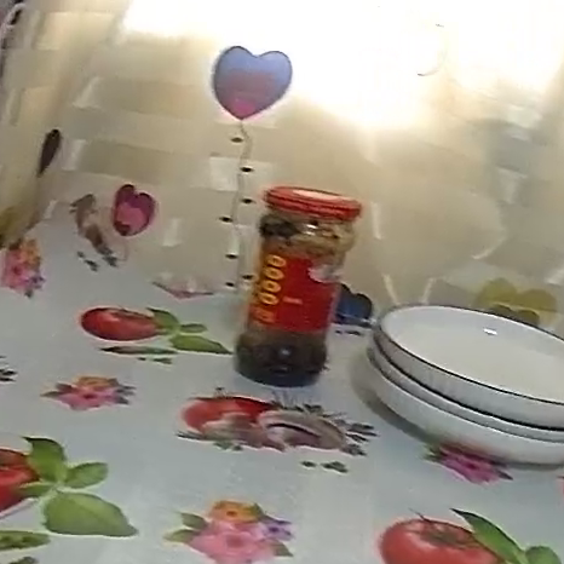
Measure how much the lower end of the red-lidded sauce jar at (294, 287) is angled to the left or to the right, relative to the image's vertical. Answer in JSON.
{"direction": "left", "degrees": 11}
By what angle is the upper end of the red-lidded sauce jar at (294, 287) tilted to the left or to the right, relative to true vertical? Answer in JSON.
{"direction": "left", "degrees": 1}
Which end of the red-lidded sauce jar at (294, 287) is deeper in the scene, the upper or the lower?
lower
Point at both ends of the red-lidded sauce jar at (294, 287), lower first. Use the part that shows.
(276, 385) and (314, 189)
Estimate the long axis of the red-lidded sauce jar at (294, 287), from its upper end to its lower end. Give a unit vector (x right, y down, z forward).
(-0.15, 0.96, 0.25)
